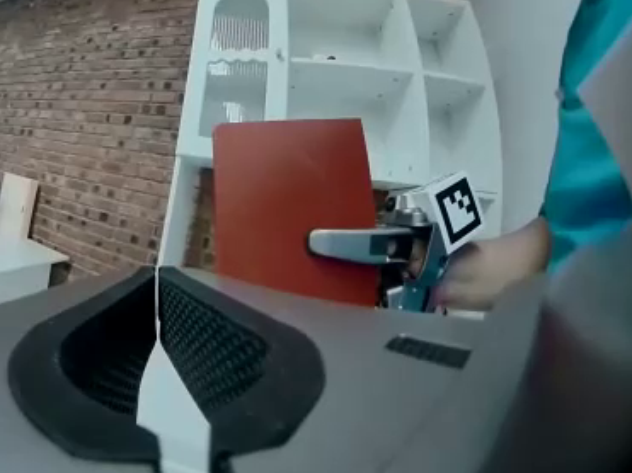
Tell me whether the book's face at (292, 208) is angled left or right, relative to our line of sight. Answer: Right.
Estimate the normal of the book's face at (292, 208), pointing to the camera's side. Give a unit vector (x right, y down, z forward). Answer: x=0.38, y=0.07, z=-0.92
